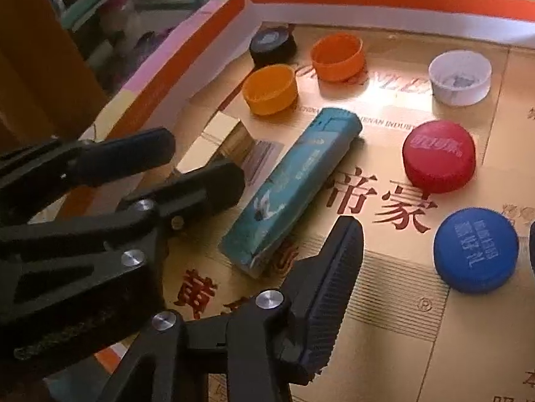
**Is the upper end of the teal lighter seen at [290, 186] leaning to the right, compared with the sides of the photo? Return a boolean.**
true

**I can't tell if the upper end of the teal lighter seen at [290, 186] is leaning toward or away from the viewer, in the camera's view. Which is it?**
away

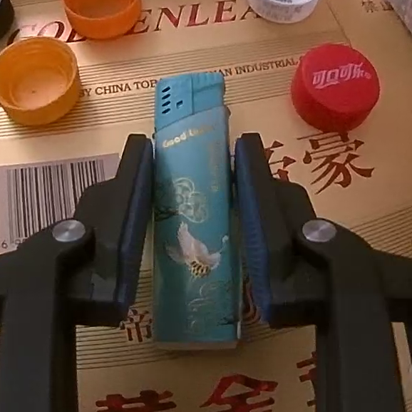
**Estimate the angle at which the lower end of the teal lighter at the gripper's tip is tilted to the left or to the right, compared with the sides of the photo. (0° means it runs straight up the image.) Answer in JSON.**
{"direction": "right", "degrees": 1}

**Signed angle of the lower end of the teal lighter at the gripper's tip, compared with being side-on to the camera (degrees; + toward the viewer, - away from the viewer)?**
16

